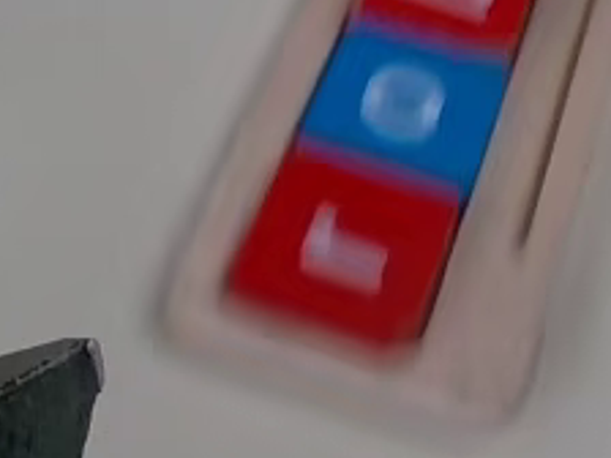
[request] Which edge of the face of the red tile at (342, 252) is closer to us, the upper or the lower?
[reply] Lower.
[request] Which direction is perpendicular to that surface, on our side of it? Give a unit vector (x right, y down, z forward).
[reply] x=0.07, y=-0.54, z=-0.84
